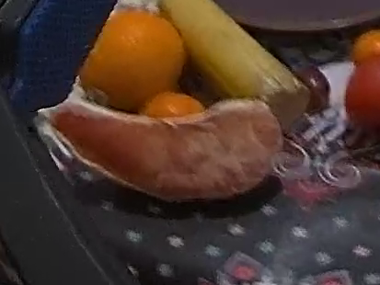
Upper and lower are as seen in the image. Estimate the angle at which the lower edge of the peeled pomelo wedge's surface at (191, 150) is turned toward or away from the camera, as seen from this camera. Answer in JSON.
{"direction": "away", "degrees": 7}

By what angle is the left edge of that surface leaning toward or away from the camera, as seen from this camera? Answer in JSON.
{"direction": "away", "degrees": 4}

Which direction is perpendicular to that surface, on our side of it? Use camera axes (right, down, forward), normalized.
(-0.07, 0.10, -0.99)

